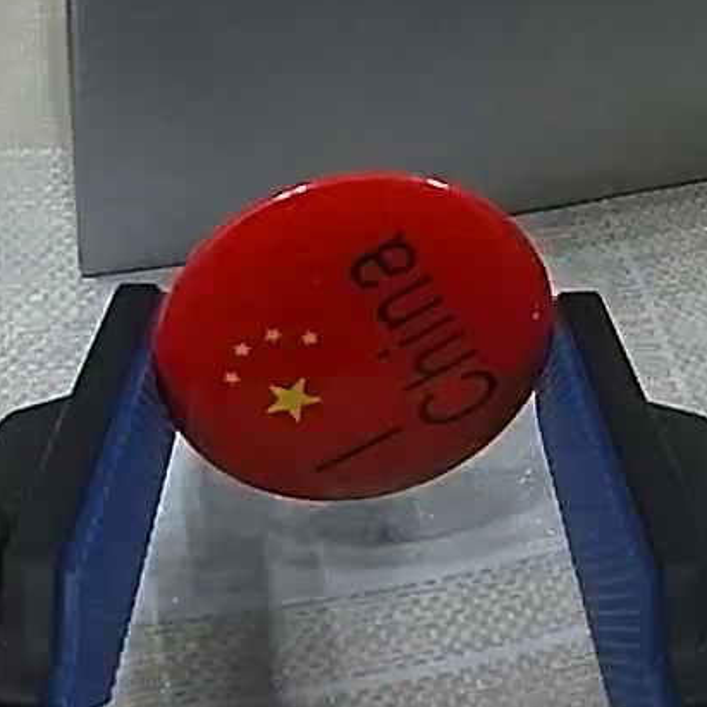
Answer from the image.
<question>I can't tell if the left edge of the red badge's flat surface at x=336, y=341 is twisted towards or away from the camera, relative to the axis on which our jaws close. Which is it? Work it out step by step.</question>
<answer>Normal (right, down, forward): (0.16, 0.58, -0.79)
Line between the fingertips: (1.00, 0.00, 0.02)
Result: towards</answer>
